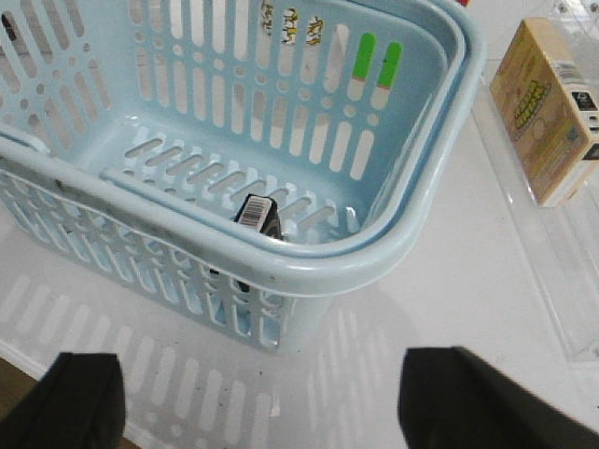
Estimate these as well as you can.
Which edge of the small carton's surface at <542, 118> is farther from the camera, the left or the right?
Left
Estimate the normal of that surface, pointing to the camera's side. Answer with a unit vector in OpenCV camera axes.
x=-0.99, y=0.03, z=-0.15
